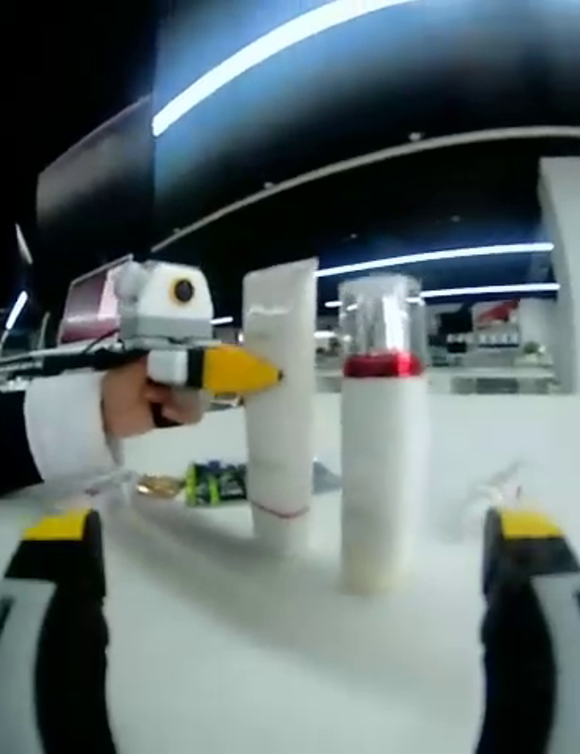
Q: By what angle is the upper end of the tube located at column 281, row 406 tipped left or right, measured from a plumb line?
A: right by 4°
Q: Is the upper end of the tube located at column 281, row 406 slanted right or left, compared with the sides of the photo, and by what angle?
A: right by 2°
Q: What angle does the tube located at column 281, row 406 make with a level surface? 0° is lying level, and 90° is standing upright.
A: 86°
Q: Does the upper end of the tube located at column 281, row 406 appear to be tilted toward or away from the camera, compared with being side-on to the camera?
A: toward
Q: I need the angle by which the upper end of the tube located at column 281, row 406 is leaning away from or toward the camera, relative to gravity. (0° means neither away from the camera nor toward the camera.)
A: toward by 2°
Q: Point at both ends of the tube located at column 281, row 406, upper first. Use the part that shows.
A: column 286, row 258 and column 278, row 553
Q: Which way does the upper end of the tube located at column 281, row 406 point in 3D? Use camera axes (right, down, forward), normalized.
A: (0.03, -1.00, -0.08)
